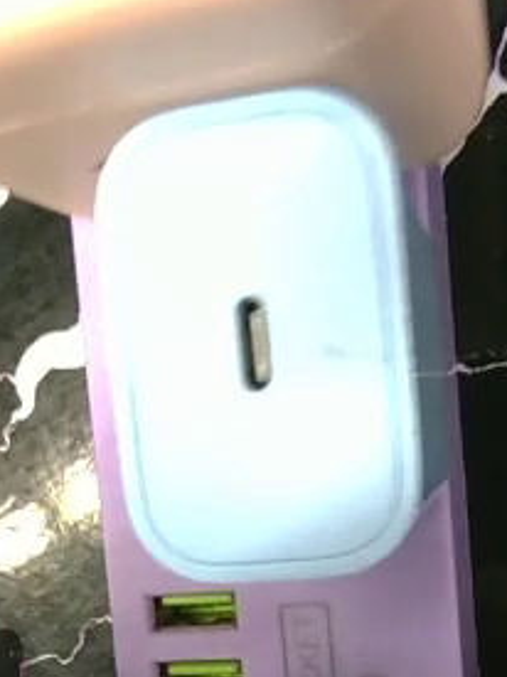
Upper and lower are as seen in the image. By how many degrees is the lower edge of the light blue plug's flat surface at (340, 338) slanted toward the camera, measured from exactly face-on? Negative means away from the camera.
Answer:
6
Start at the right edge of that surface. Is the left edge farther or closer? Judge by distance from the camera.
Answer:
Farther
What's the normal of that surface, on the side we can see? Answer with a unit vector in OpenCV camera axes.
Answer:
x=-0.30, y=-0.11, z=-0.95
